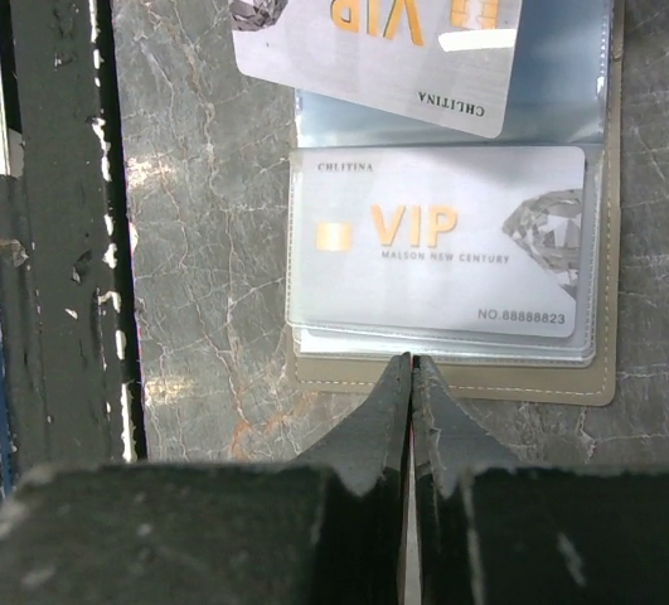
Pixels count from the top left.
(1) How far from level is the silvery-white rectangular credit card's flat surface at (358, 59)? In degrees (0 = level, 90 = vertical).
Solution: 21°
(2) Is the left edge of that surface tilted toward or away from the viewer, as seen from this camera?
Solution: away
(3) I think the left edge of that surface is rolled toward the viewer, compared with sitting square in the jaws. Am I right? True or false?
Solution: false
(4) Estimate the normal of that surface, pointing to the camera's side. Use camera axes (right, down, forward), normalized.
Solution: (-0.54, 0.34, -0.77)
